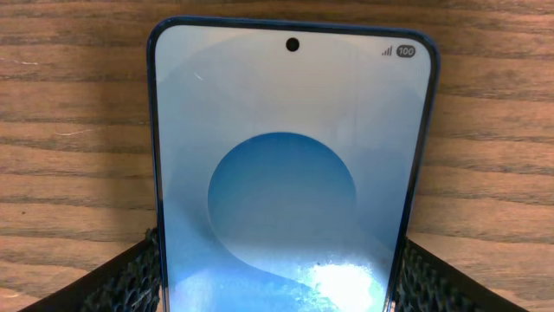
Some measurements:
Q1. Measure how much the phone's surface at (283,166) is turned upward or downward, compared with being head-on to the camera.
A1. 19° downward

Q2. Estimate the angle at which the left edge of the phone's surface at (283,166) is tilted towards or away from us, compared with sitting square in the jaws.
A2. 1° away from us

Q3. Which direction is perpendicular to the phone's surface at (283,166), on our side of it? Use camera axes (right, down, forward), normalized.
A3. x=-0.02, y=0.30, z=-0.95

